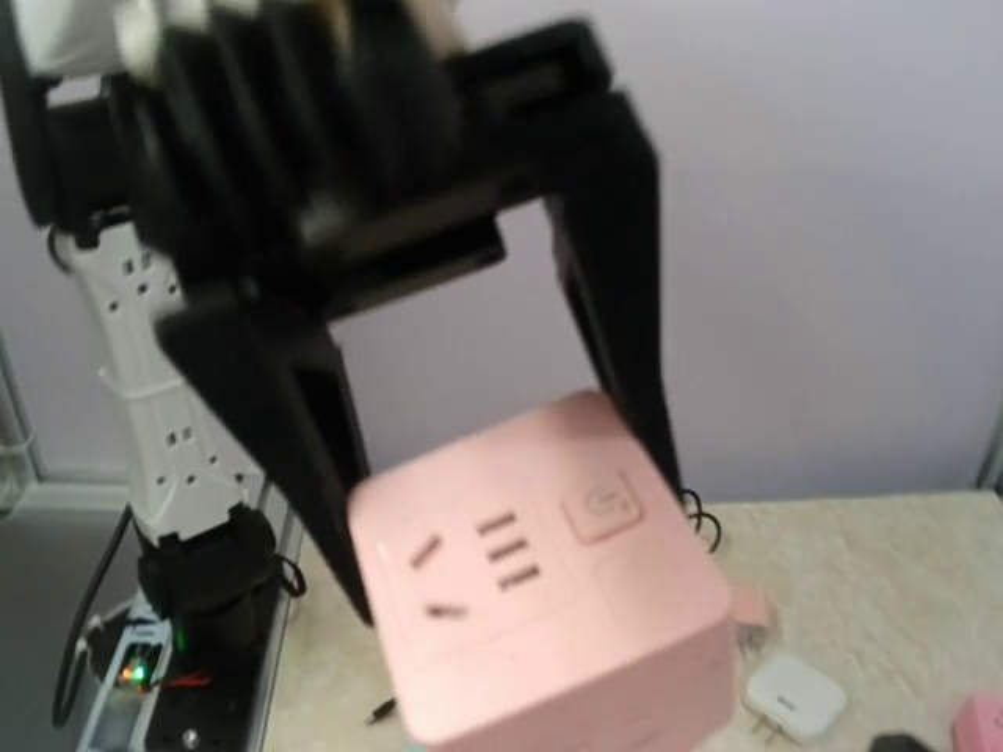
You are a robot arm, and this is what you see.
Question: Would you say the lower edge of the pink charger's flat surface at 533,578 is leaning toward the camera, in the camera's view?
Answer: Yep

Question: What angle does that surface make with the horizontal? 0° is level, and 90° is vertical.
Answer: 21°

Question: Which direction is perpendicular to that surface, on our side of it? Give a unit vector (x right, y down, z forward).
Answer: x=-0.22, y=-0.67, z=-0.71

